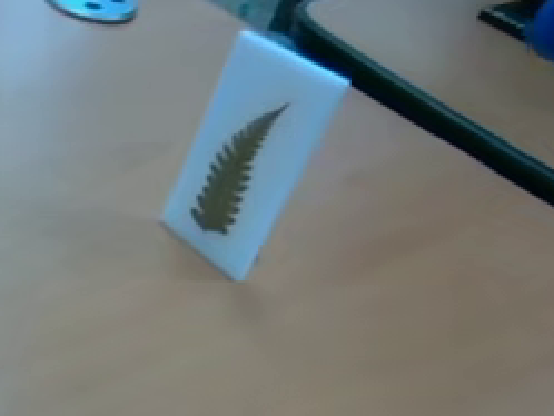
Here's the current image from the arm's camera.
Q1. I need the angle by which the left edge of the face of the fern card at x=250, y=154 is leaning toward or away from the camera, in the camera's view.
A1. 28 deg away

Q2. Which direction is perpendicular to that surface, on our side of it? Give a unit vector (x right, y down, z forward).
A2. x=-0.45, y=0.02, z=-0.90

